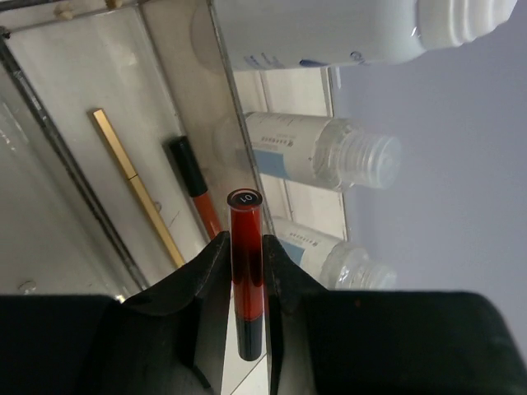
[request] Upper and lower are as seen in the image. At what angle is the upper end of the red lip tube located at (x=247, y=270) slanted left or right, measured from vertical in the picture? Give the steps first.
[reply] Ends: upper (x=242, y=188); lower (x=253, y=360)
Result: left by 4°
